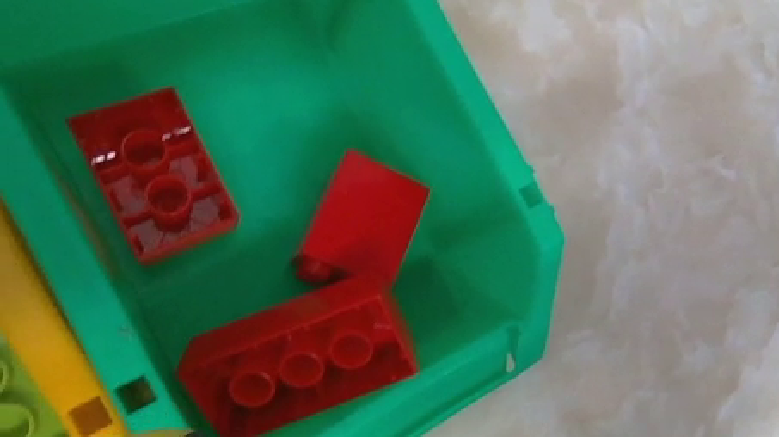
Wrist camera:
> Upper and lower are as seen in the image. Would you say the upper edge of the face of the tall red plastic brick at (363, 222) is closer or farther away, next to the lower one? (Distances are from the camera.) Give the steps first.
Normal (right, down, forward): x=0.21, y=-0.20, z=-0.96
Result: farther away
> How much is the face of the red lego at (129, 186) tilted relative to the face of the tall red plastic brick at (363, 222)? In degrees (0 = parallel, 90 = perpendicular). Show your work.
Normal (right, down, forward): x=0.21, y=-0.08, z=-0.98
Other normal: x=0.21, y=-0.20, z=-0.96
Result: 7 degrees
